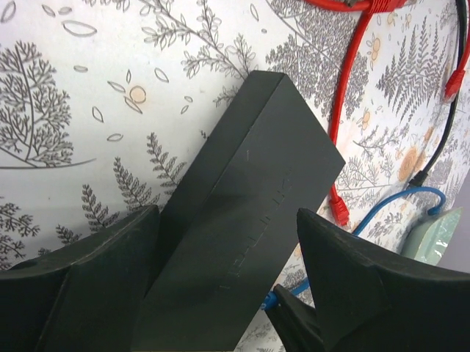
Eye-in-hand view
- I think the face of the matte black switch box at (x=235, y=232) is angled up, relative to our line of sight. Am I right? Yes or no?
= no
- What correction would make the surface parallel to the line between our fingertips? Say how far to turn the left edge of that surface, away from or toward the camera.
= turn it 38 degrees away from the camera
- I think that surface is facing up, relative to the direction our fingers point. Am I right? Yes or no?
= yes
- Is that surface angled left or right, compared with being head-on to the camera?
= right
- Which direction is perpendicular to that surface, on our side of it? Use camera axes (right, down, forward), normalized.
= x=0.62, y=0.32, z=-0.72
